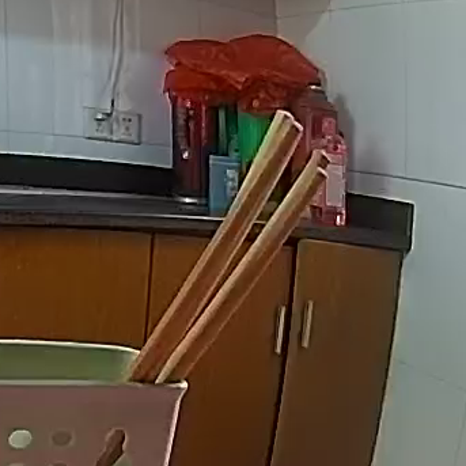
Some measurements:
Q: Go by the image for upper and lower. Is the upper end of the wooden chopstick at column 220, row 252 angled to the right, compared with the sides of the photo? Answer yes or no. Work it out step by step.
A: Ends: upper column 295, row 117; lower column 137, row 384
Result: Yes.
